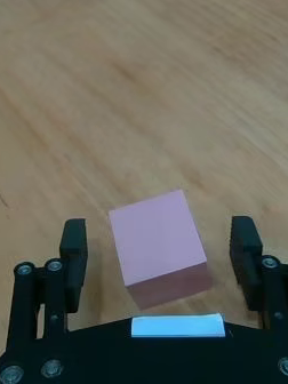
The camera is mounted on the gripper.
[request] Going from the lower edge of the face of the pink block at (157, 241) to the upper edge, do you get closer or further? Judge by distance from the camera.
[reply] further
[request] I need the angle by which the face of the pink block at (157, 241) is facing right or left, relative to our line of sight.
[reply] 8 degrees left
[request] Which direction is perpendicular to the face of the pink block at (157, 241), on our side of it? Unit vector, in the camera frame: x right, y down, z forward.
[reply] (-0.15, -0.45, -0.88)
